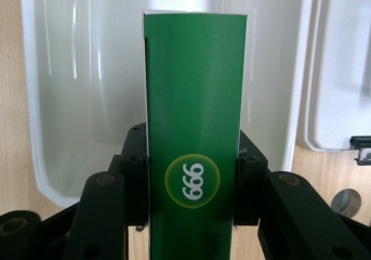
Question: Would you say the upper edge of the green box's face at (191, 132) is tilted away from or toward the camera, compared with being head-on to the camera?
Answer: toward

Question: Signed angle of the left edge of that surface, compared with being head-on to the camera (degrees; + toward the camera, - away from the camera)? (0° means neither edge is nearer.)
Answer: 7

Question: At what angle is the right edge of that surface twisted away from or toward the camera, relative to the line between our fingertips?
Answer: 0°

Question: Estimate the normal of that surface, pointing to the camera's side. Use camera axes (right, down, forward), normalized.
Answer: [0.09, 0.20, -0.98]

